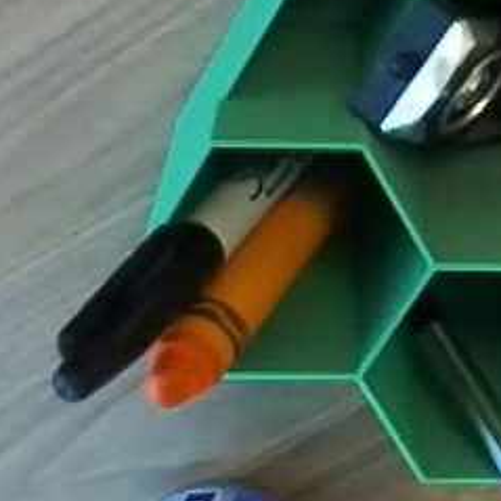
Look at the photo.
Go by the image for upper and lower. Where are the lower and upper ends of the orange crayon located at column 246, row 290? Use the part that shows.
column 156, row 405 and column 335, row 176
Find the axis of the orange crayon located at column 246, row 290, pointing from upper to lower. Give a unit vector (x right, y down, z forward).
x=-0.50, y=0.63, z=-0.59
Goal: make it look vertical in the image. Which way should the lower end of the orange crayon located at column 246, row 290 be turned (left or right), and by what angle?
turn it right by 38 deg
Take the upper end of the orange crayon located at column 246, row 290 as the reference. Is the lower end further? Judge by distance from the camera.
nope
